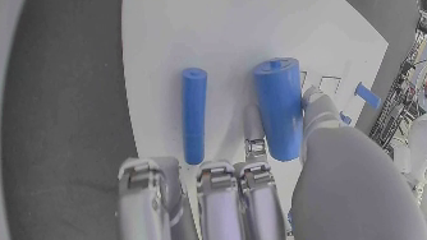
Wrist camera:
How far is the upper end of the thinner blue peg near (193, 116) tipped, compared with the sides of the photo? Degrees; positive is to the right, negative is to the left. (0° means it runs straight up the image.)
1
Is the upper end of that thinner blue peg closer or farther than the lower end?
closer
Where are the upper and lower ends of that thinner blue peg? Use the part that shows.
(195, 68) and (193, 165)
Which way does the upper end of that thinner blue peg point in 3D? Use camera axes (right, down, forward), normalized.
(0.07, -0.86, -0.50)
